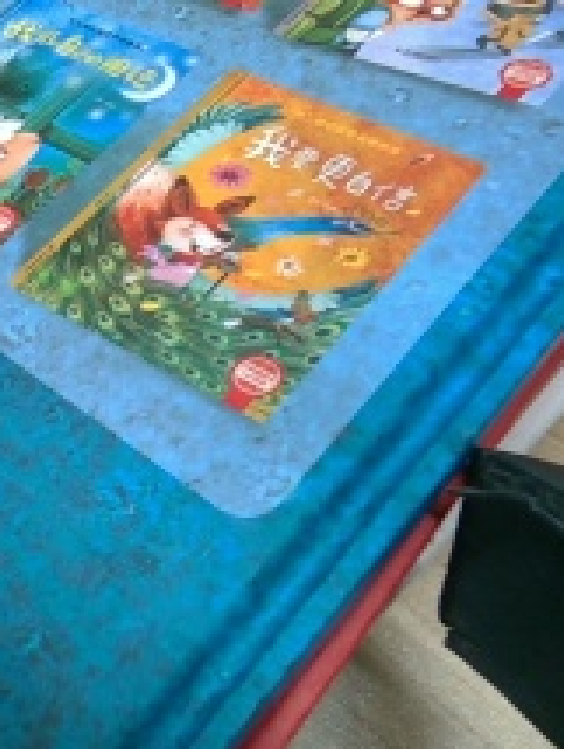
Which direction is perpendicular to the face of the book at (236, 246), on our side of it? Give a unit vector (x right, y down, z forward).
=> [0.09, -0.51, -0.85]
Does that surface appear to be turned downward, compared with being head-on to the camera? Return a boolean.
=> False
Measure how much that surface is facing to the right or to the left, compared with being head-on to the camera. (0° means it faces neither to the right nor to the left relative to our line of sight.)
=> Right by 2°.
